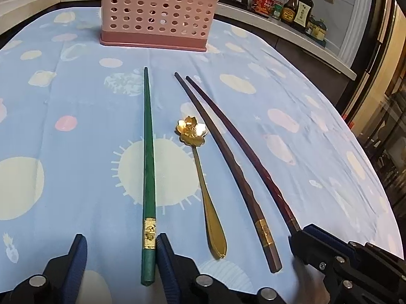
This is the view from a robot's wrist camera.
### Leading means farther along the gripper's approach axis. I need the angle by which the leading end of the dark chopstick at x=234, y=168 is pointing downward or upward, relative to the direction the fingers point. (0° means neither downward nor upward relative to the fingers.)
40 degrees upward

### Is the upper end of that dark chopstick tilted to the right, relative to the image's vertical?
no

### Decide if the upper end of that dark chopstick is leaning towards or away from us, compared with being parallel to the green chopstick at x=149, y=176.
towards us

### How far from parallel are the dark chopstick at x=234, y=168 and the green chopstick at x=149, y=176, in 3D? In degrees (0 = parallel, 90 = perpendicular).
13 degrees

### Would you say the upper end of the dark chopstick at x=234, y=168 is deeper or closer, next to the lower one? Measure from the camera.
deeper

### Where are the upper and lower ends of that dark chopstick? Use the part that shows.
x=175, y=73 and x=277, y=272

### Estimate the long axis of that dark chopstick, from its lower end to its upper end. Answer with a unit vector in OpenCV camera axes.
x=-0.37, y=-0.74, z=0.56

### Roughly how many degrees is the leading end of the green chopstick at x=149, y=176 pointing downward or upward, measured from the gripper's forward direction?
40 degrees upward

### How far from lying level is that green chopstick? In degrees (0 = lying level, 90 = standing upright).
1 degree

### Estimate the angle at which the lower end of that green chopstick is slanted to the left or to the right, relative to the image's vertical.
1 degree to the right

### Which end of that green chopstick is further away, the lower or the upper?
the upper end

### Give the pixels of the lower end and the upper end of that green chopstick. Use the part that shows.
x=147, y=285 and x=145, y=67

